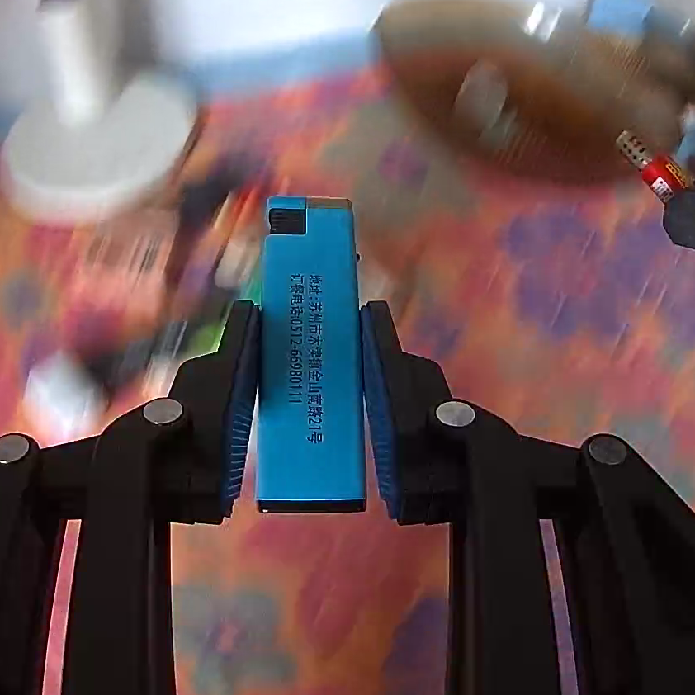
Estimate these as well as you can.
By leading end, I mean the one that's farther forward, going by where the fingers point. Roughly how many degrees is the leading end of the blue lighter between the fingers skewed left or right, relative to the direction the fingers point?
1° right.
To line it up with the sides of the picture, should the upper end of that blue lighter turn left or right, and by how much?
Turn it 1° left.
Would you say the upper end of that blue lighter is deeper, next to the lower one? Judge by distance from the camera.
Yes.
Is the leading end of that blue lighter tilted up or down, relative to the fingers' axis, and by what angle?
36° up.
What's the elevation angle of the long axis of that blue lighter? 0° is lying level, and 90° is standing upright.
8°.
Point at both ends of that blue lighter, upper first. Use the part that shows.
x=311, y=196 and x=307, y=512
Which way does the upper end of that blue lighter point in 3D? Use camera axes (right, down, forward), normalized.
[-0.03, -0.94, 0.34]
